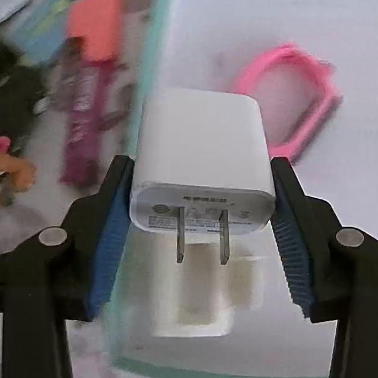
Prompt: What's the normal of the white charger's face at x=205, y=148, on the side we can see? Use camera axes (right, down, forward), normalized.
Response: (0.09, -0.47, -0.88)

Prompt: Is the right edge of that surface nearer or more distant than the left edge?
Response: more distant

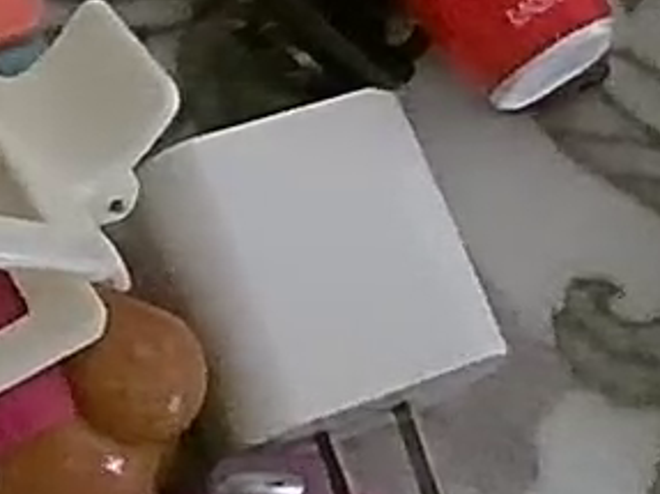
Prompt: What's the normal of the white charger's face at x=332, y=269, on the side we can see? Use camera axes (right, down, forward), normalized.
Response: (0.29, -0.34, -0.89)

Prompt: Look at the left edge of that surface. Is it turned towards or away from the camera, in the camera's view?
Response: towards the camera

